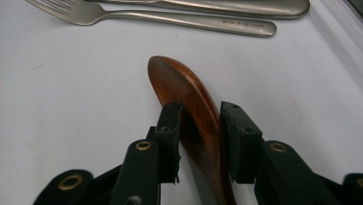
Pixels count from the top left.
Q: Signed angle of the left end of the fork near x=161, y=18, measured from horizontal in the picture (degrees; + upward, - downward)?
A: 4
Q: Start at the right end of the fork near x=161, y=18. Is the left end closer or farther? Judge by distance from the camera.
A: Farther.
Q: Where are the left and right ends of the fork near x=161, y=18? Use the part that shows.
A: x=28, y=9 and x=276, y=27
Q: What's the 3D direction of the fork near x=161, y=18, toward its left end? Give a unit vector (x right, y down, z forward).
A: [-0.98, -0.13, 0.13]
